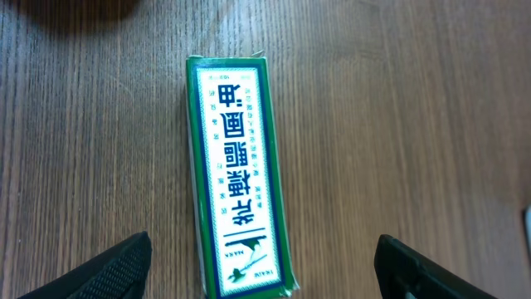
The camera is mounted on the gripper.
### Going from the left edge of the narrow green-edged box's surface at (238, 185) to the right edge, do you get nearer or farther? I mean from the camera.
farther

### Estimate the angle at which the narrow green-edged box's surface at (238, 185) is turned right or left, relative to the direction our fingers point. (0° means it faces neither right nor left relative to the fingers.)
right by 19 degrees

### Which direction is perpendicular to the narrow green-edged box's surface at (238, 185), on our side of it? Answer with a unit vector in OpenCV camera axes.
x=0.29, y=-0.09, z=-0.95

